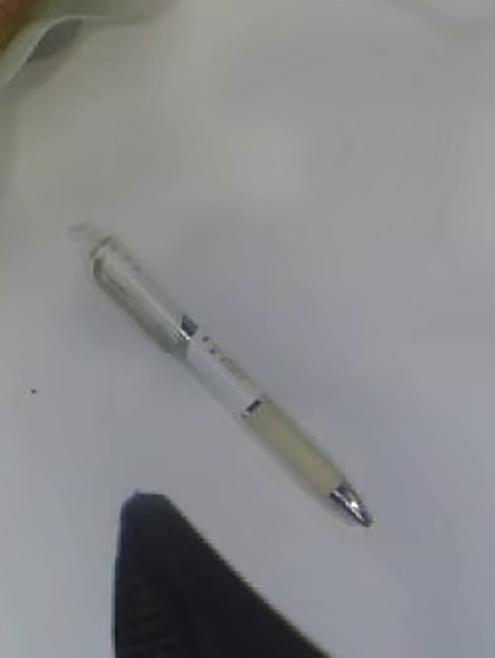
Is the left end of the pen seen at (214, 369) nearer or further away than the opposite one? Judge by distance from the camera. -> further away
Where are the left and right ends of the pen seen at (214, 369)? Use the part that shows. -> (72, 230) and (371, 523)
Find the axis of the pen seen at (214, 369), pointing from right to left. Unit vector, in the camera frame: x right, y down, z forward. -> x=-0.70, y=-0.69, z=0.16
